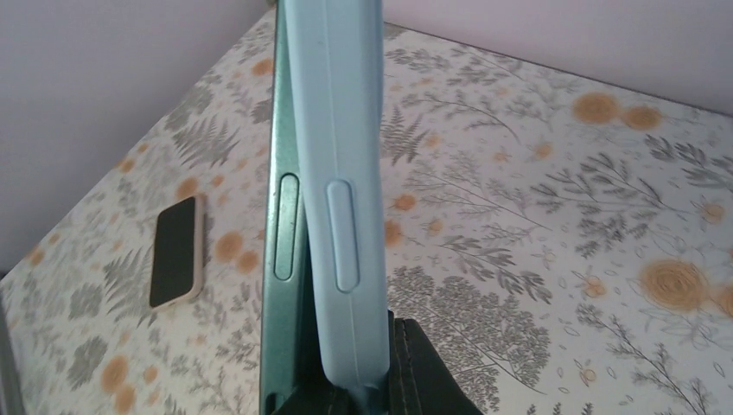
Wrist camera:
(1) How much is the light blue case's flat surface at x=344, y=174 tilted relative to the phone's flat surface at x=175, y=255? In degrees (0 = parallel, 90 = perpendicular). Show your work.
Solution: Normal (right, down, forward): [0.08, 0.25, -0.96]
Other normal: [-0.36, -0.46, -0.81]
Result: 51 deg
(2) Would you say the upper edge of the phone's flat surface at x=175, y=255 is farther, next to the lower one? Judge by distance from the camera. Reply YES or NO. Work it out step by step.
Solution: Normal (right, down, forward): [-0.36, -0.46, -0.81]
Result: YES
